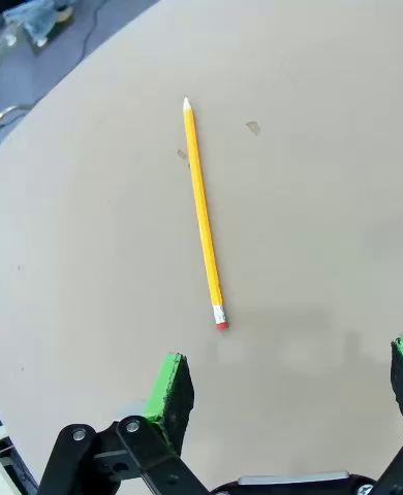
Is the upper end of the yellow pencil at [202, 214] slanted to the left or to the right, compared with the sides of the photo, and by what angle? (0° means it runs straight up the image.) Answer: Left by 9 degrees.
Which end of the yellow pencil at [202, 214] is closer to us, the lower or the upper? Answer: Lower.
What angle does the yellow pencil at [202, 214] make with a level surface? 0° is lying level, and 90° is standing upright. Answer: 0 degrees.
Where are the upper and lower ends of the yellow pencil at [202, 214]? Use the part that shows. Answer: [186, 98] and [223, 330]
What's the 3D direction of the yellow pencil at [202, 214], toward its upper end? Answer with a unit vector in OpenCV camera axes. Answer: [-0.16, -0.97, 0.19]
